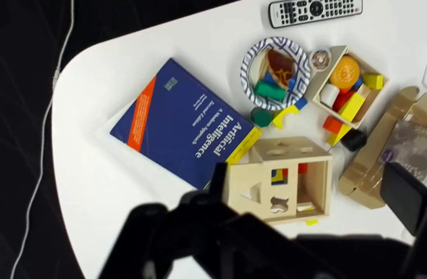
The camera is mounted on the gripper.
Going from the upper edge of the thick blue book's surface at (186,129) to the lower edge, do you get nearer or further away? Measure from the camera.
Further away
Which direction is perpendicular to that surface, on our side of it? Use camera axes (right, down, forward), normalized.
x=0.17, y=0.24, z=-0.96
